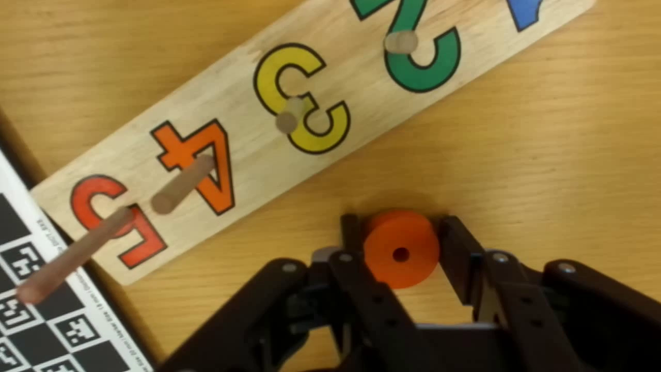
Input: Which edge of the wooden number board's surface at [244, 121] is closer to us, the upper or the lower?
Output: Upper
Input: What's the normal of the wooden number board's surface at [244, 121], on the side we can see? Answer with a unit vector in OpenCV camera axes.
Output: (0.03, 0.36, -0.93)
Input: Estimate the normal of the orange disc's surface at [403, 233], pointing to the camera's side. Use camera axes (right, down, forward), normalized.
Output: (0.08, 0.32, -0.94)
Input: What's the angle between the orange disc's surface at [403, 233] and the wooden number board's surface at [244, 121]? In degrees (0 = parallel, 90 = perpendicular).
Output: 4 degrees
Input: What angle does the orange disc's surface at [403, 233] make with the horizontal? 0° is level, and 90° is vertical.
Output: 4 degrees
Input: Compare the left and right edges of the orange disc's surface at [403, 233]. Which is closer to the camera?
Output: Left
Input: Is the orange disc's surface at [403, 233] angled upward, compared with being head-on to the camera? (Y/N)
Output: N
